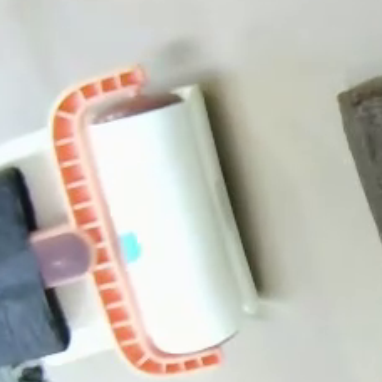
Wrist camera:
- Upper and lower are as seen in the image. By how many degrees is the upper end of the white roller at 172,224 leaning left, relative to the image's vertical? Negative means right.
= 15
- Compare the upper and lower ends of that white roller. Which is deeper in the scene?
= lower
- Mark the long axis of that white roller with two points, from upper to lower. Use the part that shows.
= 143,99 and 208,347
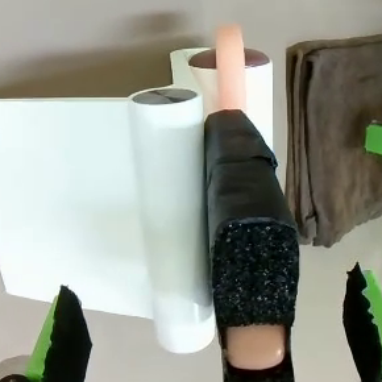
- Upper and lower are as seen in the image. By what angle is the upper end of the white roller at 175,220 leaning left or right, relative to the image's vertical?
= 6° left
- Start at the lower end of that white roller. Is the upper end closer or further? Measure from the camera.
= closer
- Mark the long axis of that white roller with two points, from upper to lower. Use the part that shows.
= 162,88 and 189,352
